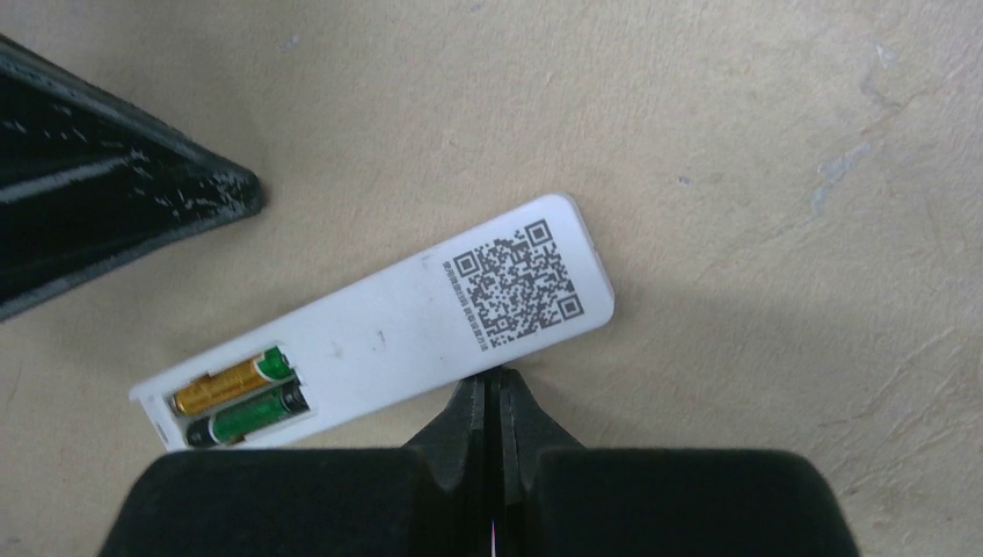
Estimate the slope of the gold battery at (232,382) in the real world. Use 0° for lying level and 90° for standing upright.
1 deg
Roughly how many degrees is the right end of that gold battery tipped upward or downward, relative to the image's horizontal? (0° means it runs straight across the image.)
22 deg upward
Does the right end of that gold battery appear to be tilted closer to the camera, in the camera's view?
yes
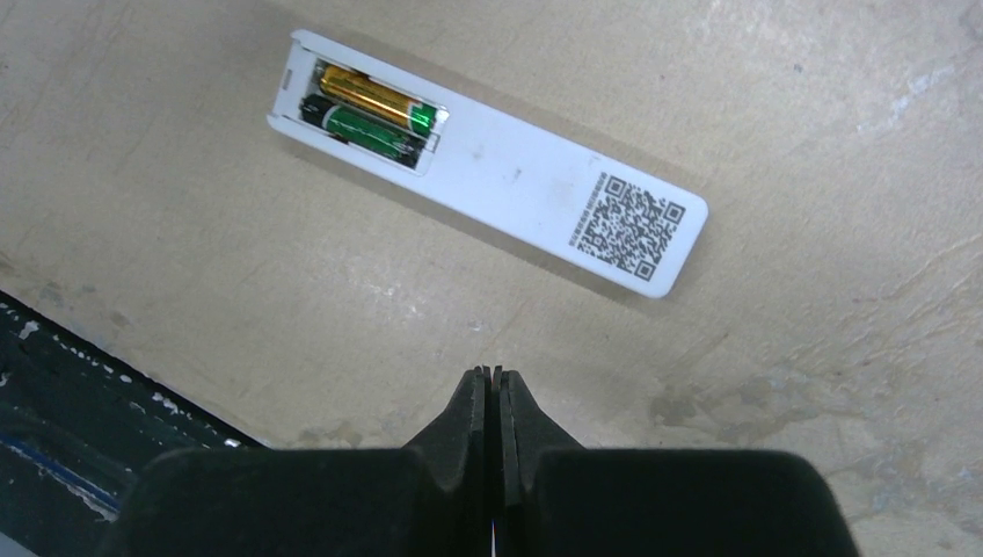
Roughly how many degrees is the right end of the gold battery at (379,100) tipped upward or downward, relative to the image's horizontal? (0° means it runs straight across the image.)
24 deg downward
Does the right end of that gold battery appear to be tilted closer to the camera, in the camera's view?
yes
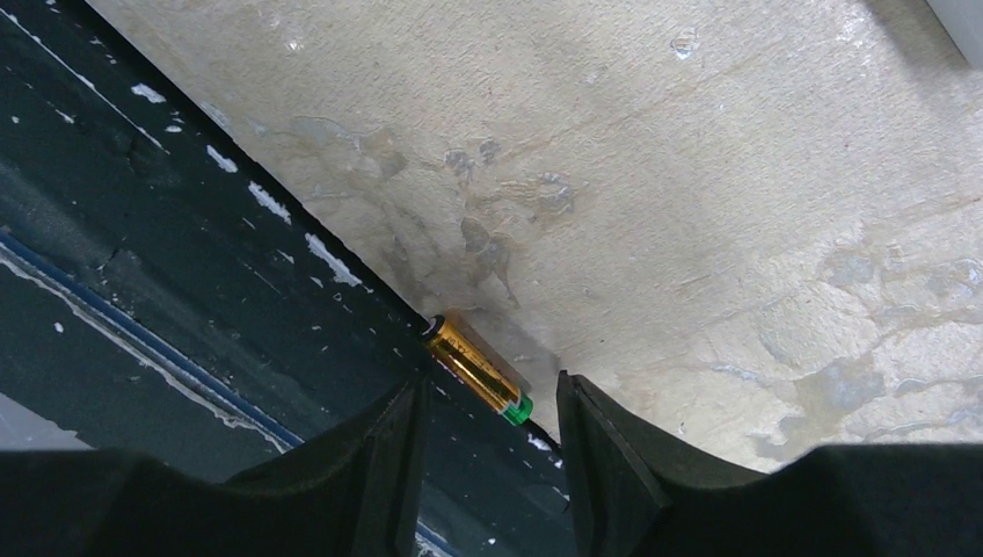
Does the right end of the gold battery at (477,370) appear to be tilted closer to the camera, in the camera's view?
no
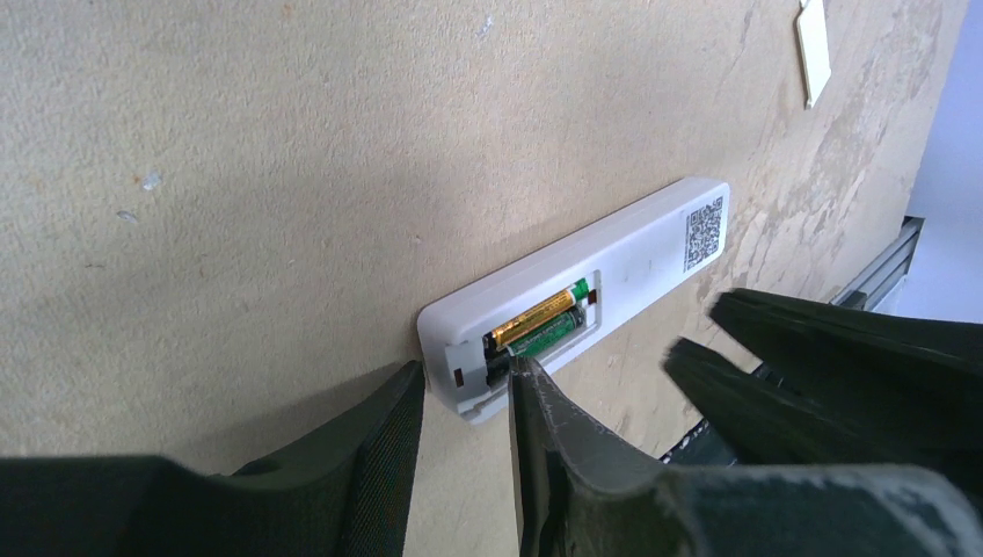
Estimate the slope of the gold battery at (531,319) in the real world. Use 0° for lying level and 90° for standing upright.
0 deg
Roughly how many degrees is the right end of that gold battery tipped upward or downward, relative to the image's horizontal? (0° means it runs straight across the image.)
30 deg upward
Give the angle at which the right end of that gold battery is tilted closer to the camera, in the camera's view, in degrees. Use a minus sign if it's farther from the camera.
-34
